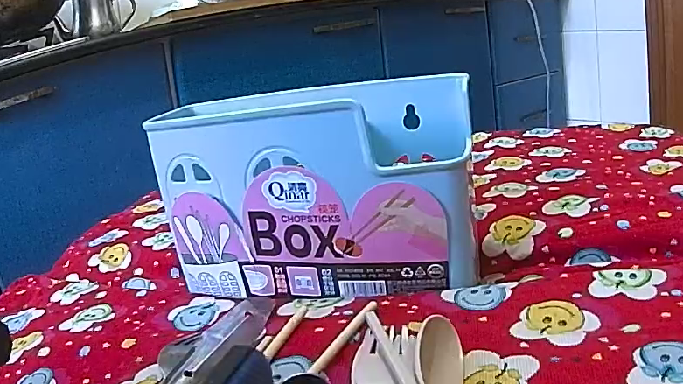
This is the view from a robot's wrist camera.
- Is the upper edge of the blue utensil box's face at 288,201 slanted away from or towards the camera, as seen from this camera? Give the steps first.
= Normal (right, down, forward): [-0.29, 0.34, -0.90]
Result: towards
